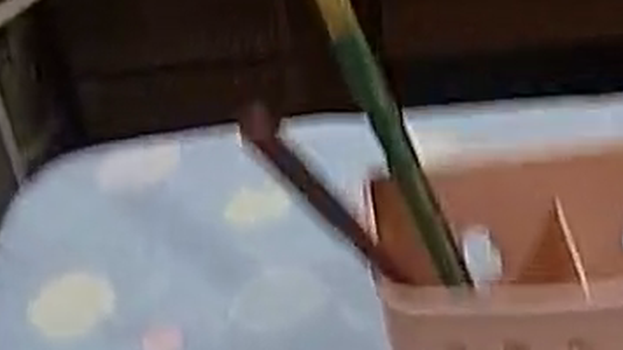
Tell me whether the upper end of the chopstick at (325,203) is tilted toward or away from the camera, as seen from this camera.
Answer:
Toward
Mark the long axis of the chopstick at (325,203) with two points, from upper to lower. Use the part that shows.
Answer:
(240,112) and (411,293)
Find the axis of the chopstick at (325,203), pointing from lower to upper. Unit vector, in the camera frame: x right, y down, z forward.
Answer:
[-0.47, -0.51, -0.72]
